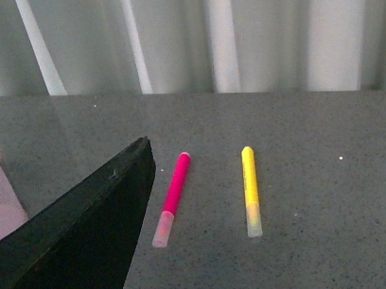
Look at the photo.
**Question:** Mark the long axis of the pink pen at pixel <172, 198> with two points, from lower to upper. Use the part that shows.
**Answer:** <158, 247> and <186, 152>

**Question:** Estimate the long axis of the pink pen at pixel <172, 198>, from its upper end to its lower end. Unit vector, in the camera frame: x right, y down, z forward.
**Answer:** x=-0.18, y=0.69, z=-0.70

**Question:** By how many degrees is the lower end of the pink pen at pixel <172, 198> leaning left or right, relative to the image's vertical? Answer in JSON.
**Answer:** {"direction": "left", "degrees": 16}

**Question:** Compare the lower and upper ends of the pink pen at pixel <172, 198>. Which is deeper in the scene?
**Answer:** Upper.

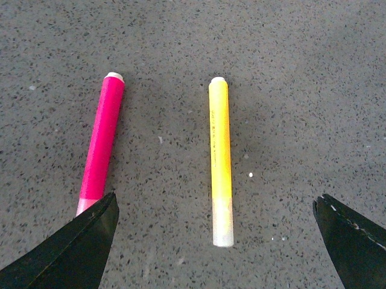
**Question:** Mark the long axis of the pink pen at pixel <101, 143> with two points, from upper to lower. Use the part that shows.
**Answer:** <115, 72> and <87, 216>

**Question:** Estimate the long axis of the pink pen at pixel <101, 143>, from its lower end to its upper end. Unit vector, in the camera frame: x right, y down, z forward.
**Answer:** x=0.12, y=-0.97, z=0.20

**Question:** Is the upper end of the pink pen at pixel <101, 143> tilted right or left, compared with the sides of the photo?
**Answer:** Right.

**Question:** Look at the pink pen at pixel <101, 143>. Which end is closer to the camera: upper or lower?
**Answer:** Lower.

